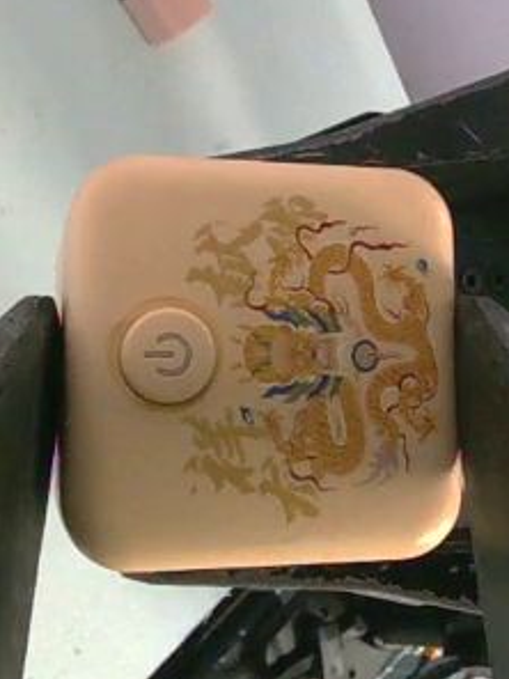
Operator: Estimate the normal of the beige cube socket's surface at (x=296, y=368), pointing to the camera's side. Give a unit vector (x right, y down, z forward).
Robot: [0.20, -0.04, -0.98]
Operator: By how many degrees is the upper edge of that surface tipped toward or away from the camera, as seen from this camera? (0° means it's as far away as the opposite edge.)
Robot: away from the camera by 1 degree
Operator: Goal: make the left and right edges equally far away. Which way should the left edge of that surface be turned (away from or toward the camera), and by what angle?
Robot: turn it away from the camera by 14 degrees
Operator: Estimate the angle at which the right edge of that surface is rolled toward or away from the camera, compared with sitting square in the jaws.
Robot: away from the camera by 13 degrees
